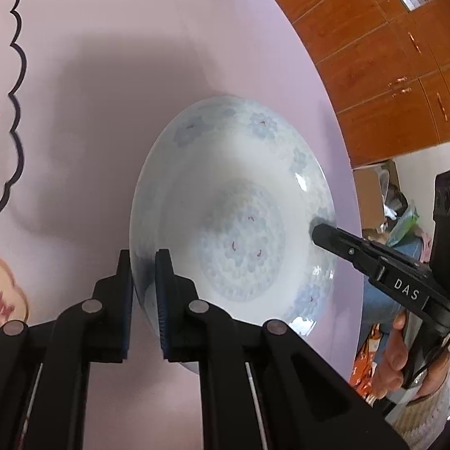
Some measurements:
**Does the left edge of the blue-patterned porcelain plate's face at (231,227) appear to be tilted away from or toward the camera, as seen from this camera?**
Toward the camera

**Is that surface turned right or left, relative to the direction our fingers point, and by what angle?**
19° right

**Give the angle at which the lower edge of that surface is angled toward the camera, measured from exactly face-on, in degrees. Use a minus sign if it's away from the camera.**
0

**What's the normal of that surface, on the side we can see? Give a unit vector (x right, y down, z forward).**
x=0.61, y=0.00, z=-0.80

